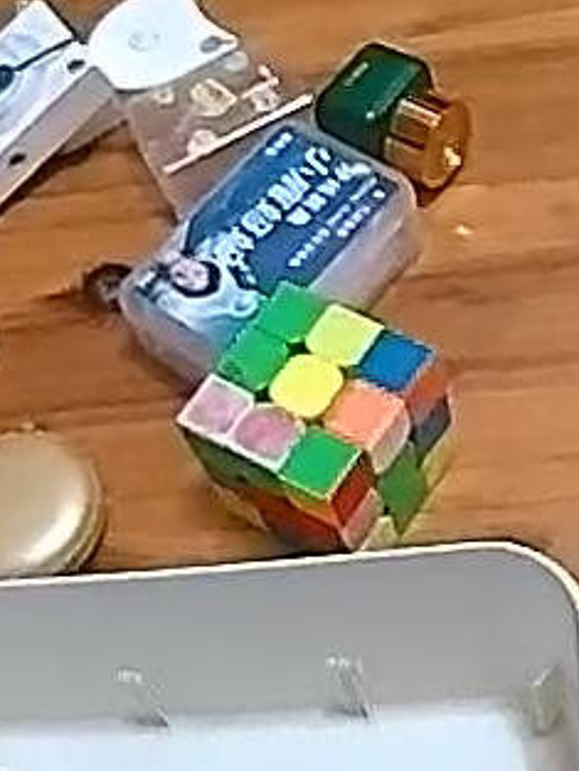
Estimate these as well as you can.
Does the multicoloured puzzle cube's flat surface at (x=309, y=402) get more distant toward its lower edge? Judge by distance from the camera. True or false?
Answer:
false
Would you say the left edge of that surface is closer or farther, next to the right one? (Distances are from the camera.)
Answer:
farther
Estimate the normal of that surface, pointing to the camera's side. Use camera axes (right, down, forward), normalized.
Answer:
(-0.20, -0.52, -0.83)
